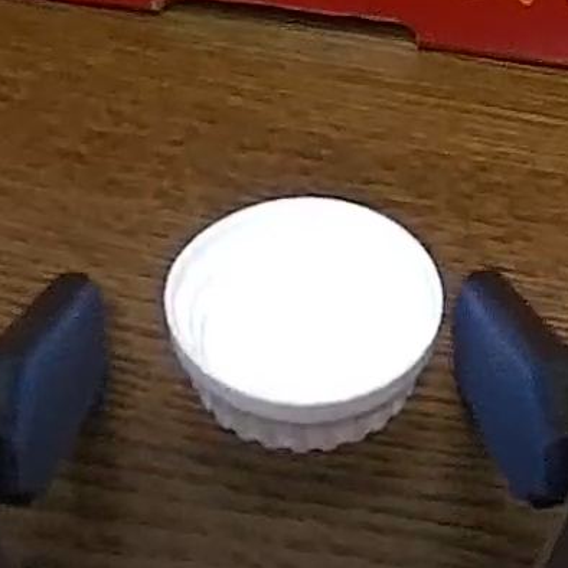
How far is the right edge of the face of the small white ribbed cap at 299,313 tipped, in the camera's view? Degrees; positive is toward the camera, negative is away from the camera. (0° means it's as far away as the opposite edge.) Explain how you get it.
Normal (right, down, forward): x=-0.03, y=-0.63, z=-0.78
Result: 2

